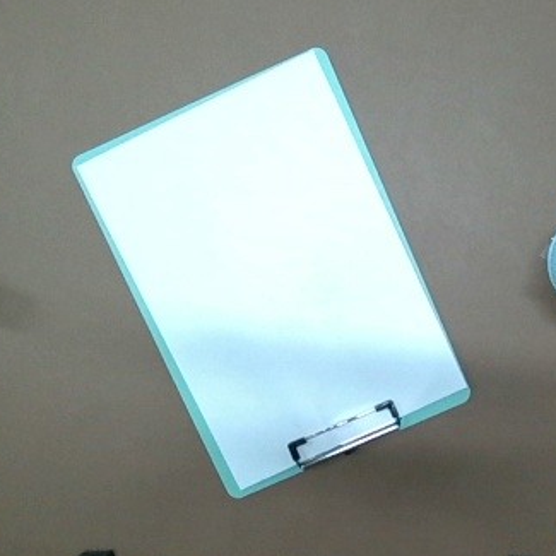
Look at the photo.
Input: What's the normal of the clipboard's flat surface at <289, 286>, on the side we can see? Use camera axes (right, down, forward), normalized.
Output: [-0.13, 0.03, -0.99]
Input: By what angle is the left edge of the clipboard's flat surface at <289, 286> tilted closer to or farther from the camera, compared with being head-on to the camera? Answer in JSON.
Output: {"direction": "farther", "degrees": 6}
